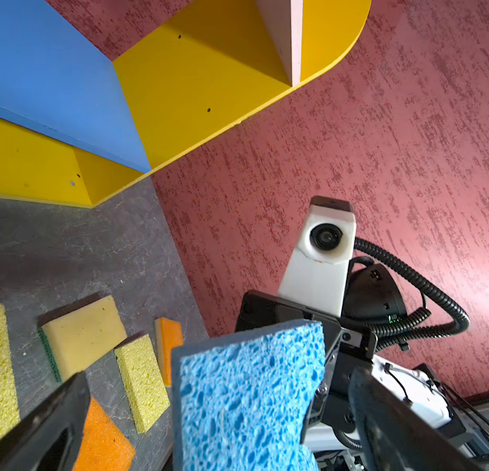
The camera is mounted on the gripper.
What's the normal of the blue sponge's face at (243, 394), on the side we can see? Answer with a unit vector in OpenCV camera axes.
x=0.55, y=-0.11, z=-0.83
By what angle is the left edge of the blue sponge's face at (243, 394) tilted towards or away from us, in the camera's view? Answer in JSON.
{"direction": "towards", "degrees": 35}
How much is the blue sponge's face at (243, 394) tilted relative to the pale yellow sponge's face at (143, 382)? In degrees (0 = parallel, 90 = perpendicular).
46°
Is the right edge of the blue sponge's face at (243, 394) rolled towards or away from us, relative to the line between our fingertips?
away
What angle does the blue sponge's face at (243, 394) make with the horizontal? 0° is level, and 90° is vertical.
46°
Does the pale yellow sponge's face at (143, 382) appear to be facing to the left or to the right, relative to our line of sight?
right
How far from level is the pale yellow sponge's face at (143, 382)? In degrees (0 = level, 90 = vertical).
1°
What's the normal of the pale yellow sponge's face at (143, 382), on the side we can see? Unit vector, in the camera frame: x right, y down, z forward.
x=0.90, y=-0.40, z=-0.19
